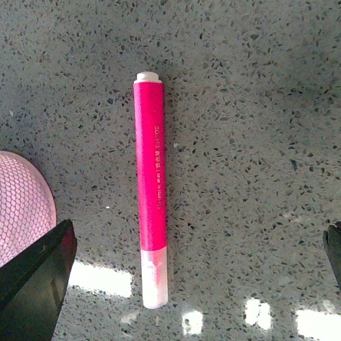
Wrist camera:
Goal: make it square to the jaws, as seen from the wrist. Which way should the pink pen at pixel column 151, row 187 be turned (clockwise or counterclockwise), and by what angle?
turn it 3° clockwise

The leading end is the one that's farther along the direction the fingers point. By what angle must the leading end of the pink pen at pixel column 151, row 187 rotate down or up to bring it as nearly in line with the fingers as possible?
turn it 68° down

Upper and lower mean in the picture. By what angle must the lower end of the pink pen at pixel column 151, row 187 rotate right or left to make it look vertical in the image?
turn it 2° left

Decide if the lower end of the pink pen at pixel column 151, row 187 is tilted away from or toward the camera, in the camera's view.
away

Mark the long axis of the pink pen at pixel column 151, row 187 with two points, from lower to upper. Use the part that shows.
column 155, row 308 and column 147, row 72

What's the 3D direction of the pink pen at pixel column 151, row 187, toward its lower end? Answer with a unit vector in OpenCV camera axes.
[0.02, 0.99, 0.16]

